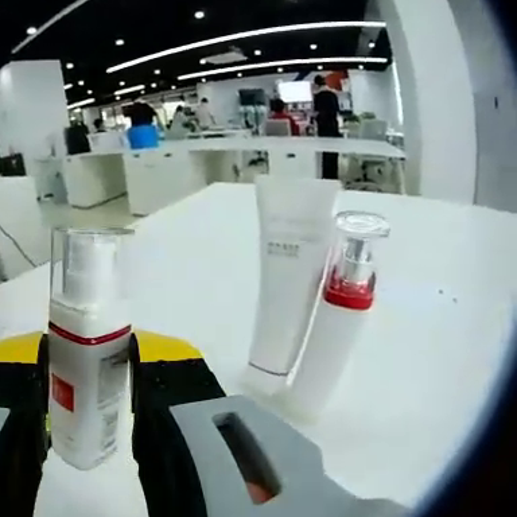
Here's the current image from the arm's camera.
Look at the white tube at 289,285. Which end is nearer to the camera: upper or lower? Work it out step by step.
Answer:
Ends: upper 295,175; lower 262,392
Axis, lower to upper (right, down, forward): [0.04, -0.93, -0.37]
Result: the upper end
